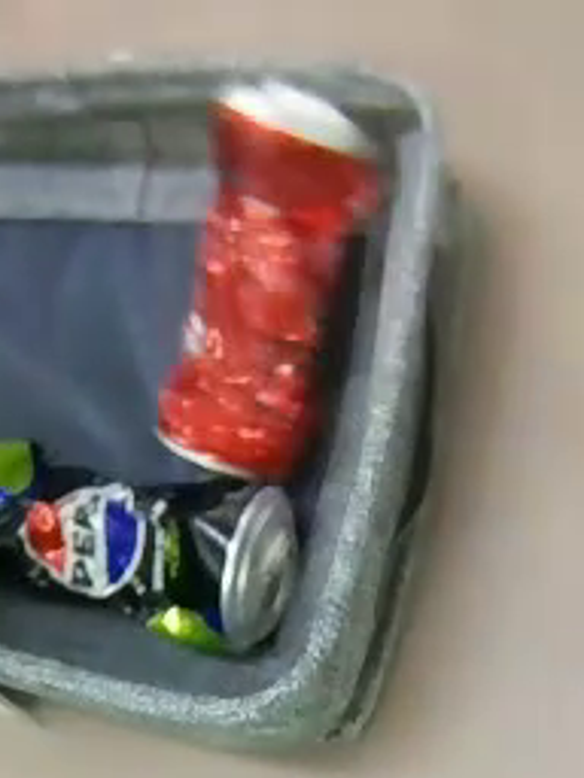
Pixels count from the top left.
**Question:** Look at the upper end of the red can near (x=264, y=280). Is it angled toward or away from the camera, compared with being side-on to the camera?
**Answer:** Toward.

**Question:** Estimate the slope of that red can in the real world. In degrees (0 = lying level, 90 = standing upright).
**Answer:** 28°.

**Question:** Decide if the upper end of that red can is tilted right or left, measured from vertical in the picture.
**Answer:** Right.

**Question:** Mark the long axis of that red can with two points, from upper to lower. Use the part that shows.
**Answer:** (x=306, y=89) and (x=219, y=471)

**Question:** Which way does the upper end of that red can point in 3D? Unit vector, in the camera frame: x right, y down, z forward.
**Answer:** x=0.25, y=-0.93, z=-0.26

